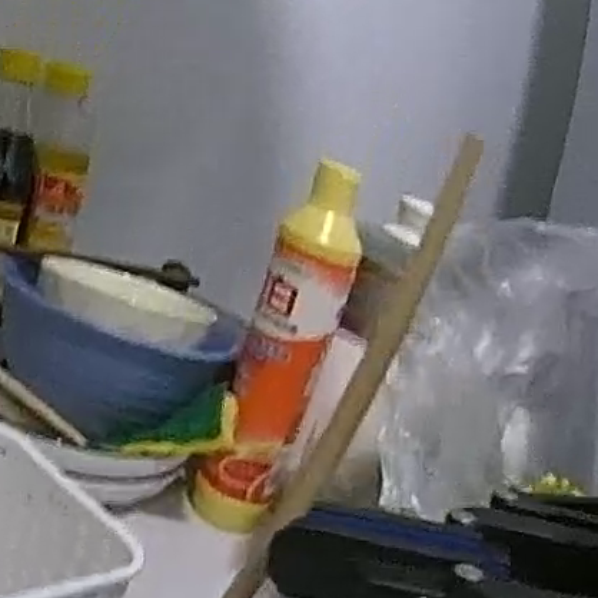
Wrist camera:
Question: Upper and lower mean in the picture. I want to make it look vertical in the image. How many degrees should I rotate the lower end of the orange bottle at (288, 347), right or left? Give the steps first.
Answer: Ends: lower (223, 528); upper (337, 162)
Result: turn it 17° right

